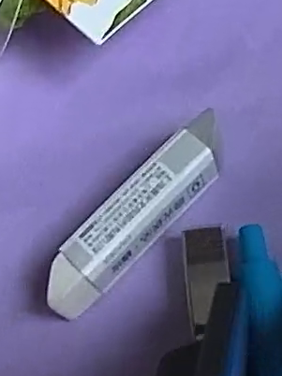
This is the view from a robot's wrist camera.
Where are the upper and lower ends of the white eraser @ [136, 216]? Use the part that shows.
[224, 124] and [50, 309]
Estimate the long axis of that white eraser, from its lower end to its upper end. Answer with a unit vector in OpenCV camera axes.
x=0.69, y=-0.71, z=0.14
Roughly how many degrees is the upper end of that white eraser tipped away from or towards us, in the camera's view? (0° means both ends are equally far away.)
6° away.
